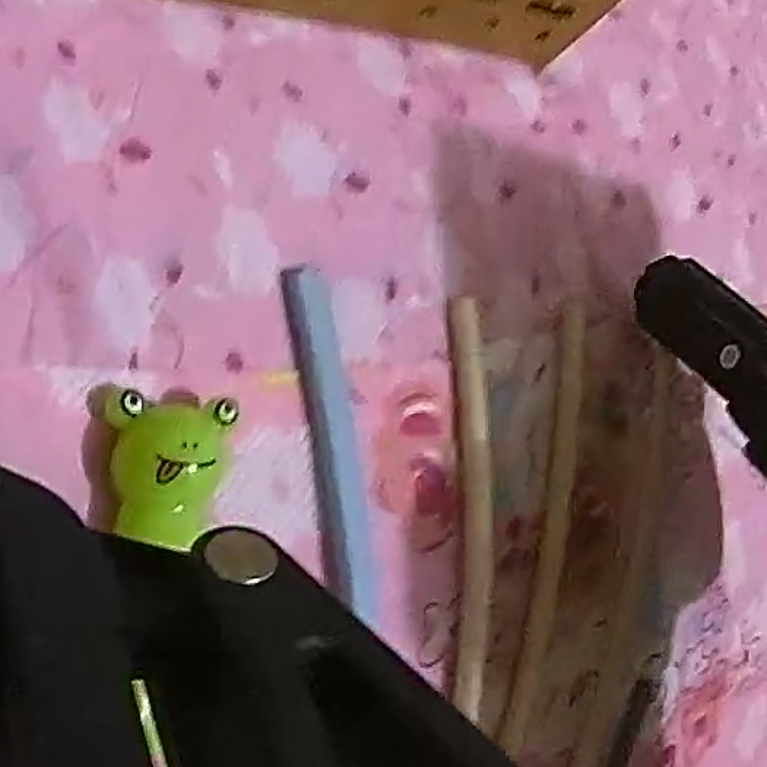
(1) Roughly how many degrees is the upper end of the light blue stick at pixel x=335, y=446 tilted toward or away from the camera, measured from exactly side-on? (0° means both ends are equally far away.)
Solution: toward the camera by 3°
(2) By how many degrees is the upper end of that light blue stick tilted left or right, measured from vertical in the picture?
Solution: left by 10°
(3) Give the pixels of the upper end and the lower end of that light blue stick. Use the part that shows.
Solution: x=296, y=264 and x=359, y=629
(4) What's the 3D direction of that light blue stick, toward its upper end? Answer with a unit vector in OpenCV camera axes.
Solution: x=-0.26, y=-0.97, z=-0.01
